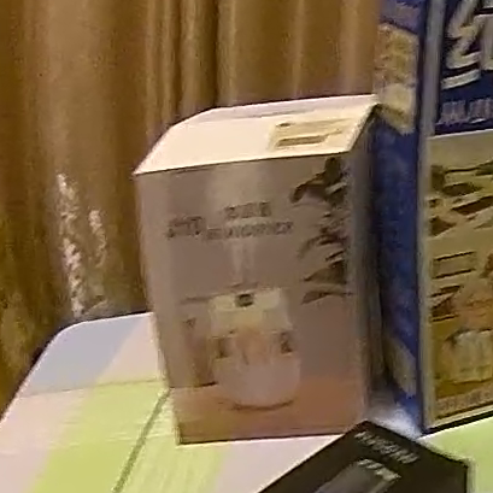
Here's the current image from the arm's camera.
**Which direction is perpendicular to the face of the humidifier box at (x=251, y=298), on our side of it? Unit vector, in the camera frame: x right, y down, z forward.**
(-0.26, 0.37, -0.89)

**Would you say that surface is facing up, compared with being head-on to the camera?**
No

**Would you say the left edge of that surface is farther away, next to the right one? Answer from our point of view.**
Yes

